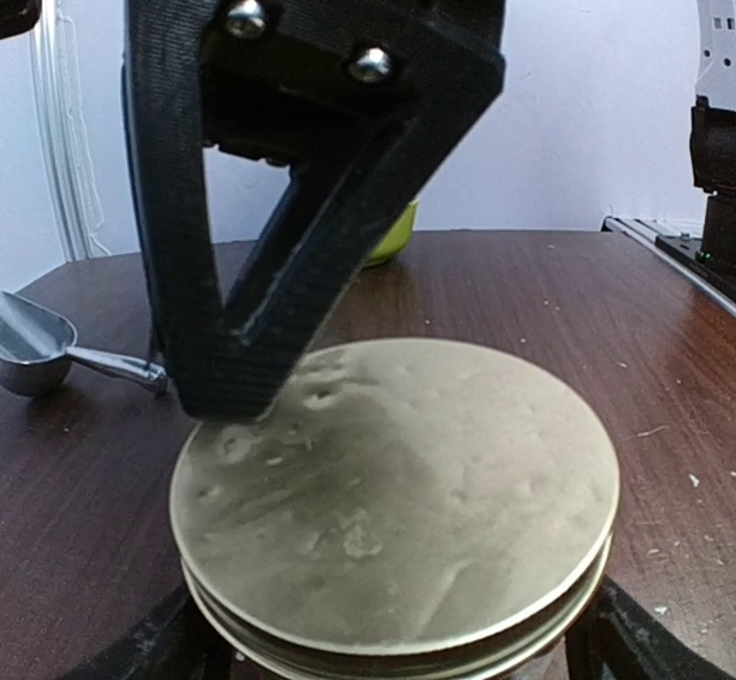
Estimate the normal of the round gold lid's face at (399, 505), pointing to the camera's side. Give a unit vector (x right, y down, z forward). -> [-0.07, -0.85, -0.53]
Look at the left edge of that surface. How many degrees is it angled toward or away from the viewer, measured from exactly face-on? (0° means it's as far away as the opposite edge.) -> Away from the viewer by 2 degrees.
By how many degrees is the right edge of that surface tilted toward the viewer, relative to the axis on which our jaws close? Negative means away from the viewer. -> 2
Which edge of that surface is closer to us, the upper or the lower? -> The lower edge.
